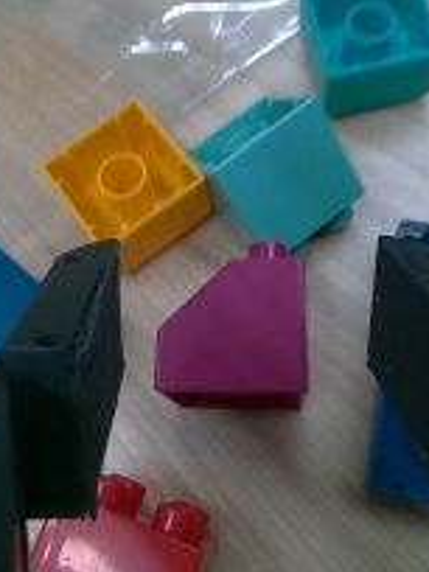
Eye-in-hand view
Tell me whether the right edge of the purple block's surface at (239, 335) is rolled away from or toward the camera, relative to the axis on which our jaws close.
toward

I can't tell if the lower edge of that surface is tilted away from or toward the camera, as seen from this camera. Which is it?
toward

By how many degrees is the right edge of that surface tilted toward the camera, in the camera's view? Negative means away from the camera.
5

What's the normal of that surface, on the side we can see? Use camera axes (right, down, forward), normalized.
[-0.12, -0.28, -0.95]

